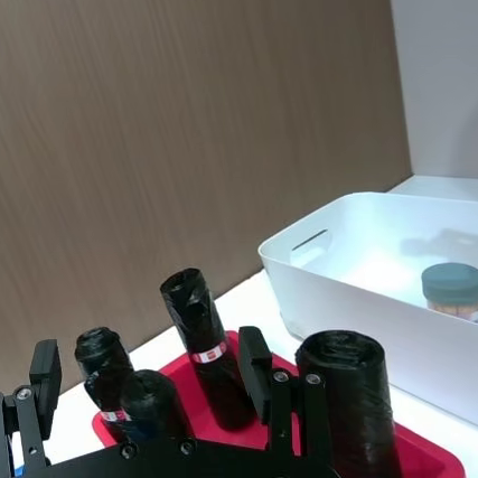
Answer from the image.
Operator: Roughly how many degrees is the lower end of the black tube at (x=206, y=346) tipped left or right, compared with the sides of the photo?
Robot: right by 22°
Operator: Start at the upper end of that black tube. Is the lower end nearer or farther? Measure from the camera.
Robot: farther
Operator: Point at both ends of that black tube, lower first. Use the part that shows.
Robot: (x=239, y=428) and (x=176, y=272)
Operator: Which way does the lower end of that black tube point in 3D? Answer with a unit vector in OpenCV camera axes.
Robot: (0.32, 0.90, 0.30)
